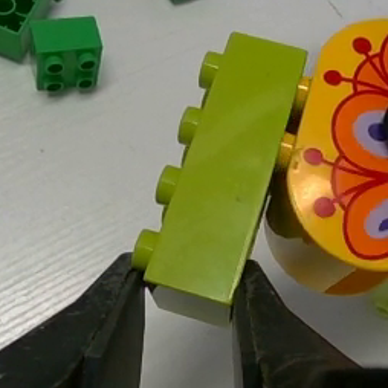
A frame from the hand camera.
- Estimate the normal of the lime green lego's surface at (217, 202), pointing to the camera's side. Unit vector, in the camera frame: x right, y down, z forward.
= [-0.11, -0.30, -0.95]
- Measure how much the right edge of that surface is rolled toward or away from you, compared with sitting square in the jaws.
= 4 degrees toward me
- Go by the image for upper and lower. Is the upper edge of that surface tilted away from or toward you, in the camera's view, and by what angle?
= 17 degrees away from me
